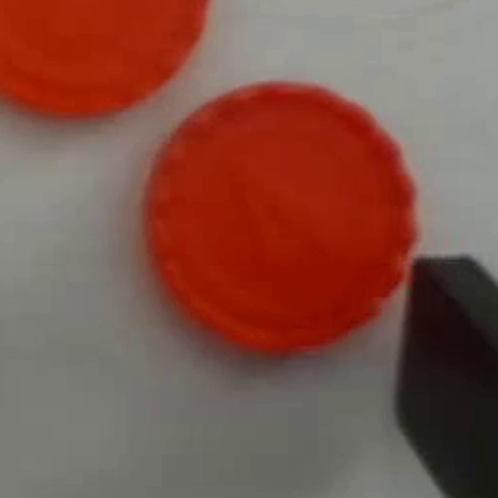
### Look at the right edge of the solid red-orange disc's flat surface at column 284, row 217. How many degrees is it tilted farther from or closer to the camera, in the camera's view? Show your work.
Normal (right, down, forward): [0.26, -0.01, -0.97]
Result: 16° farther

